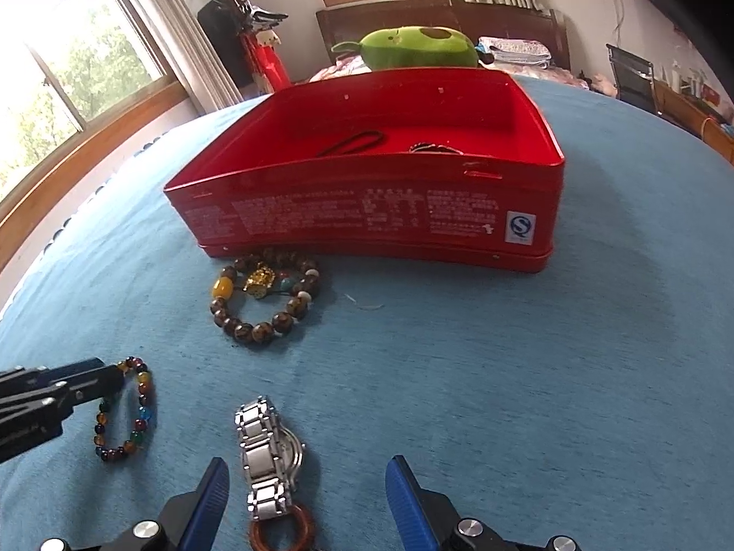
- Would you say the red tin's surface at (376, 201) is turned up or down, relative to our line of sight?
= down
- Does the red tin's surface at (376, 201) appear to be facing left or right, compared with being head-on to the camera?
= left
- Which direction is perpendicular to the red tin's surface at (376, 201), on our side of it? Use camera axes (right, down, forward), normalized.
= (-0.25, 0.69, -0.68)
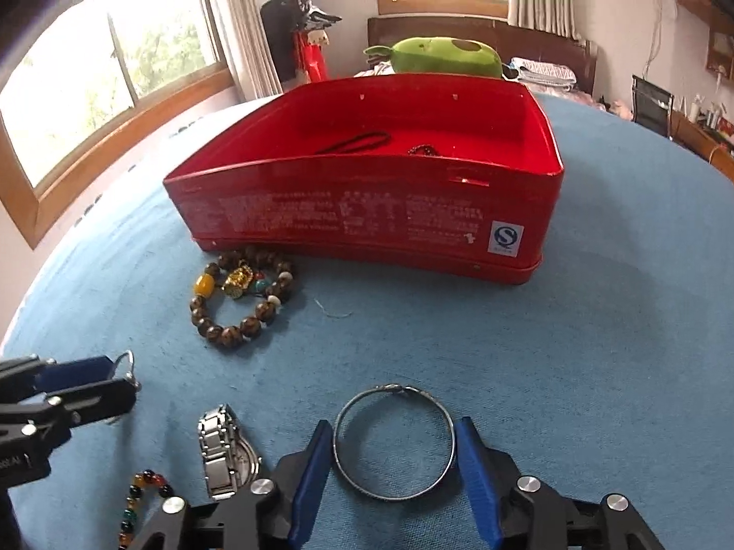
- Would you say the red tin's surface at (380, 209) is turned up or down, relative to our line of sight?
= down
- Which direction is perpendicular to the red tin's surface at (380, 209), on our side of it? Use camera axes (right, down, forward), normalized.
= (-0.31, 0.69, -0.65)
